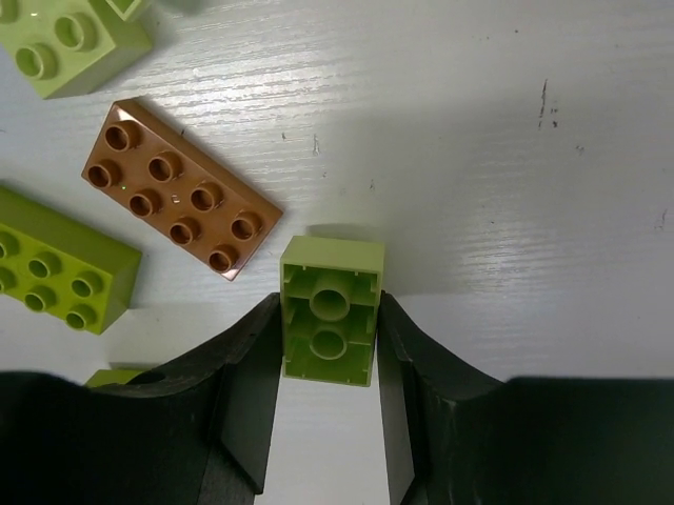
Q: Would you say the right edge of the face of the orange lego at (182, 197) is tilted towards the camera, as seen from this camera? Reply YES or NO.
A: YES
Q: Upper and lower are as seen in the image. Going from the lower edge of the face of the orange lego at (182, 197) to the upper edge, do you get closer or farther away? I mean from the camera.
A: closer
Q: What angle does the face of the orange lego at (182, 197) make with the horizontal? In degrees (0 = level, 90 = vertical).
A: 0°
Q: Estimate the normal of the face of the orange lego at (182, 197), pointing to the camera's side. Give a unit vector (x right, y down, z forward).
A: x=-0.14, y=0.44, z=-0.89
